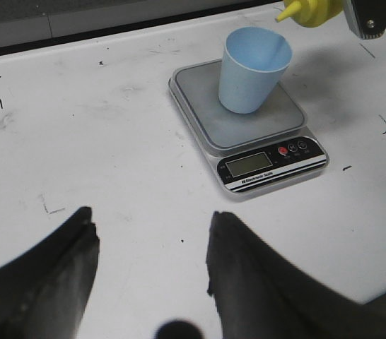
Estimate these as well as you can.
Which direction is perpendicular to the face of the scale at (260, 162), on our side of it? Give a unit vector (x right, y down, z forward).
[0.21, -0.43, -0.88]
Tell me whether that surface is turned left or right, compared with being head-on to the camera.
Right
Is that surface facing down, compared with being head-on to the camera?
No
